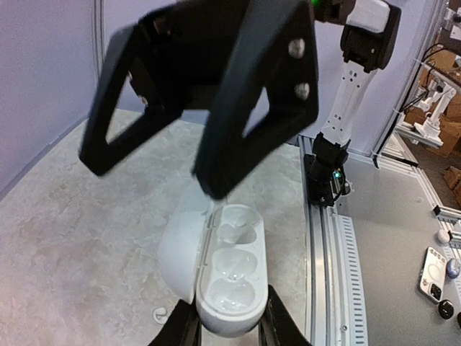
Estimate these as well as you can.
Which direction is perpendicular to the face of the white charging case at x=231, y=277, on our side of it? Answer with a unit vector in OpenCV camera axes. x=0.11, y=-0.82, z=-0.56
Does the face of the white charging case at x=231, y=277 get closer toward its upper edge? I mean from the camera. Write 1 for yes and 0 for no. 0
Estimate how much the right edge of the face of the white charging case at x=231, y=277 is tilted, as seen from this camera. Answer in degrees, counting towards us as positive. -8
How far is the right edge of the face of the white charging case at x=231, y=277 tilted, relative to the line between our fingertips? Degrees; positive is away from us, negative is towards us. 6
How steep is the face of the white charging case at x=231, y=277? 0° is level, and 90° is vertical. 7°.
